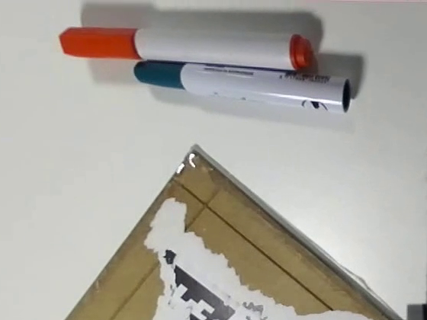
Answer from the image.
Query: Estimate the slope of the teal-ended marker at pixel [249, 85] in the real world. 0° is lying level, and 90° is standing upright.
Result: 2°
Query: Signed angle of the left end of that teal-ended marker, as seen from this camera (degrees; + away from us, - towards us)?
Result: 28
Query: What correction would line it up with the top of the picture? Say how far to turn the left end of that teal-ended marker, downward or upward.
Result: turn it 7° down
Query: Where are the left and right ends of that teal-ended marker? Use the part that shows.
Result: [134, 71] and [350, 97]
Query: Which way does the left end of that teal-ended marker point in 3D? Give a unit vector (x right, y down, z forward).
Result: (-0.86, -0.09, 0.50)
